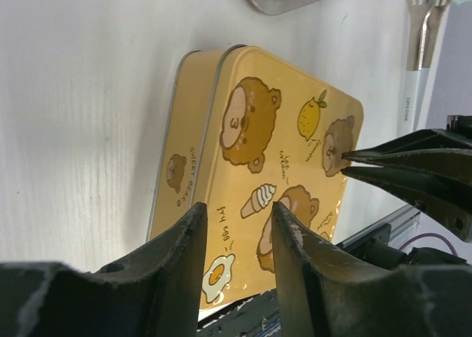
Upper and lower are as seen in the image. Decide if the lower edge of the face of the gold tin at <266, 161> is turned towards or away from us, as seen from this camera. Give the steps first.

Normal (right, down, forward): [0.67, 0.23, -0.70]
Result: away from us

